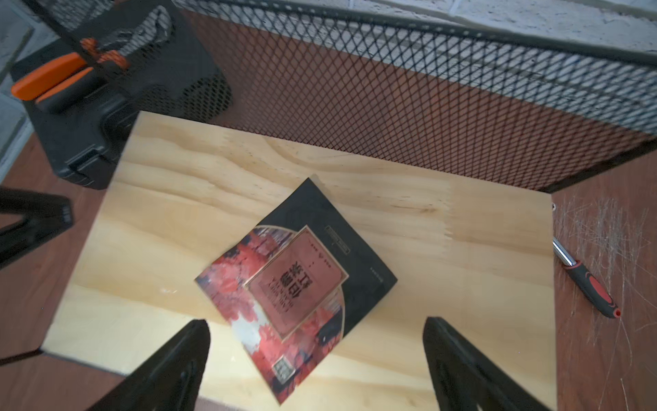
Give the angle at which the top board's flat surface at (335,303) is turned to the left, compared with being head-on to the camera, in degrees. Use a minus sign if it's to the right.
-3

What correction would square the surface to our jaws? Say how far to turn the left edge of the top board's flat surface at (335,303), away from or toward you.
turn it toward me by 1 degree

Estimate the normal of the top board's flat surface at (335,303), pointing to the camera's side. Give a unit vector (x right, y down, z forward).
(0.02, -0.24, -0.97)

